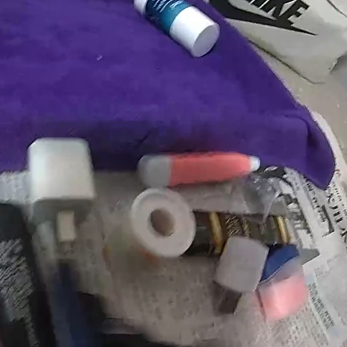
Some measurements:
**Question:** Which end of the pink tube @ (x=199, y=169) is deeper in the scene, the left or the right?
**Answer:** Right

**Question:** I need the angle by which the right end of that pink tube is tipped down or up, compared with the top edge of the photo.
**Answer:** Up by 3 degrees

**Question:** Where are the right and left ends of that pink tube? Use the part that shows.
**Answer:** (x=260, y=166) and (x=138, y=172)

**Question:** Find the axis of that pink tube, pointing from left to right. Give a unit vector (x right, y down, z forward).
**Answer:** (0.82, -0.05, 0.57)

